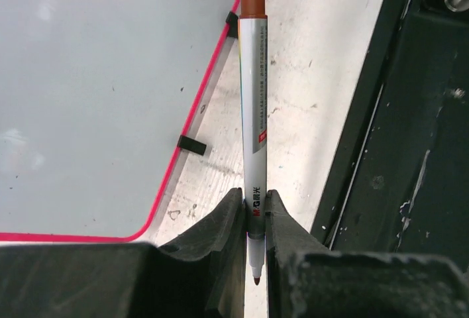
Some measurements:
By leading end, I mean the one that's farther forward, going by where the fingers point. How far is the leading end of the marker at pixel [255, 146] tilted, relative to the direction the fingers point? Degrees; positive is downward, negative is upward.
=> -59
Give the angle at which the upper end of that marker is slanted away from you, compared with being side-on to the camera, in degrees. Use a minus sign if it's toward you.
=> -21
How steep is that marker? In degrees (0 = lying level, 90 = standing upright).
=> 27 degrees
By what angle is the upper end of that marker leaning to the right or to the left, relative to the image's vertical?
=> 1 degree to the left
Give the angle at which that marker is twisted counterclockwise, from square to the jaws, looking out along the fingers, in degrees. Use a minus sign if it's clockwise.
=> 1
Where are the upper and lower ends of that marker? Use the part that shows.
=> [251, 0] and [258, 284]
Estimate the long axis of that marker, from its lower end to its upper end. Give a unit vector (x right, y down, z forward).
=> (-0.05, -0.94, -0.33)
